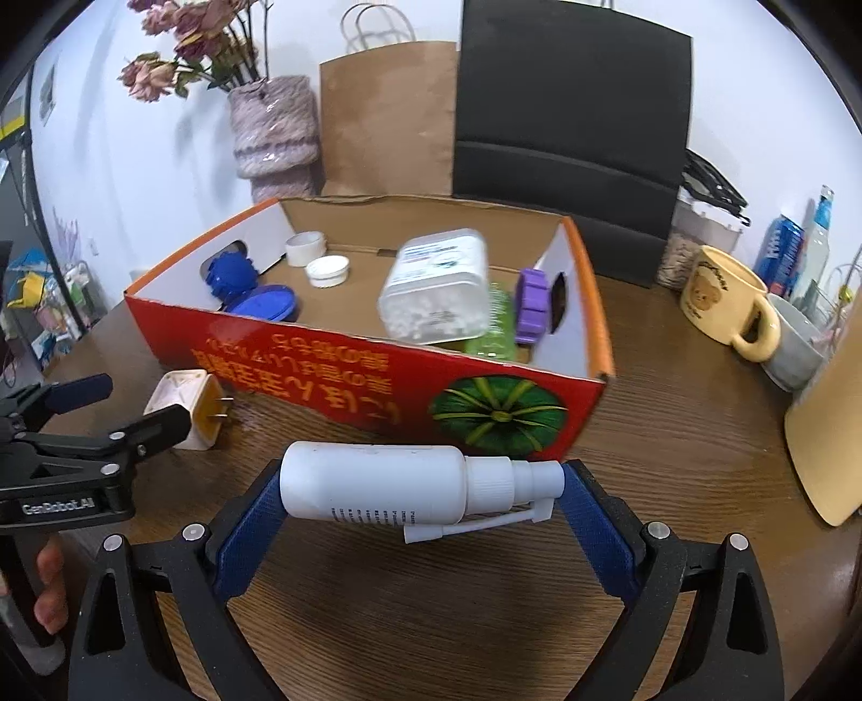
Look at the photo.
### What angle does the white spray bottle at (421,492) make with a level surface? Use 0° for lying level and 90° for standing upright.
9 deg

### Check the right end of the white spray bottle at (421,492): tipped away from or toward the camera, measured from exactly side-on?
Away

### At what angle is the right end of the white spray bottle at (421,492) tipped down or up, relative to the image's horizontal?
Down by 3 deg

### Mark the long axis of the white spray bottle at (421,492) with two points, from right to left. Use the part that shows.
(563,491) and (280,477)

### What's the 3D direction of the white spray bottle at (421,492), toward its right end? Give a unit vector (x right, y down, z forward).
x=0.98, y=0.11, z=0.14

